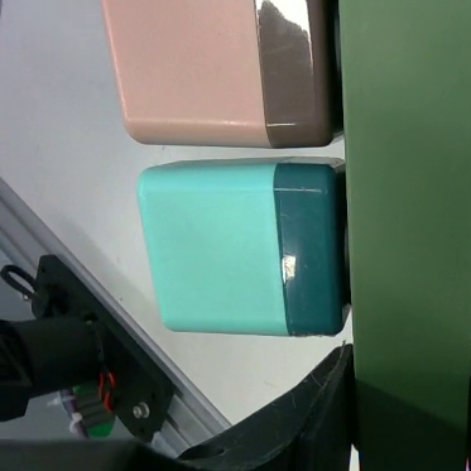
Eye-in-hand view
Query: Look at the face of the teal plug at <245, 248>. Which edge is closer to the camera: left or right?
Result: the right edge
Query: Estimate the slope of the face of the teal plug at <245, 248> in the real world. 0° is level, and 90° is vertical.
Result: 26°
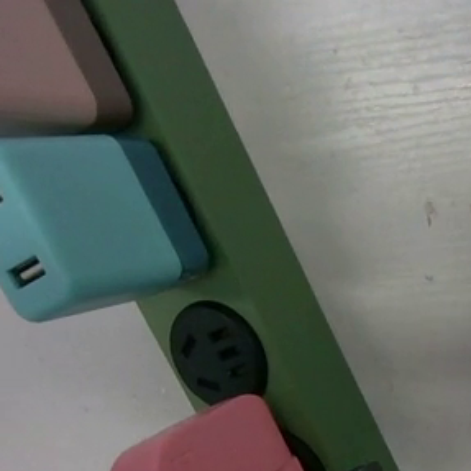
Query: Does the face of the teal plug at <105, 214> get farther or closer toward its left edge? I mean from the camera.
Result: closer
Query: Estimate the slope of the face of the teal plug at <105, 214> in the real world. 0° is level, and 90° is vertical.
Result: 88°
